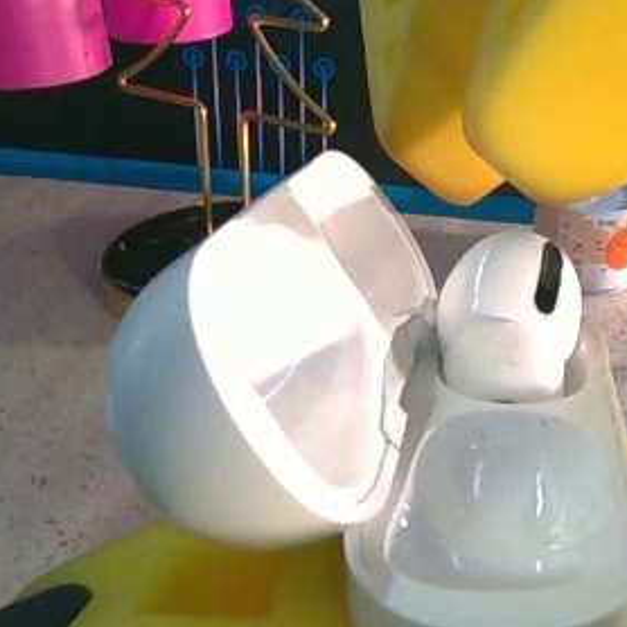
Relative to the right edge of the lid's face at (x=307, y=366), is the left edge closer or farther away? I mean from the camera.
Closer.

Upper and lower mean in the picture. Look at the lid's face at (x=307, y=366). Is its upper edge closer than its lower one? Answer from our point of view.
No.

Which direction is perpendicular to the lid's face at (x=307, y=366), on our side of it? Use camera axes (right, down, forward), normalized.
(0.79, -0.50, -0.36)

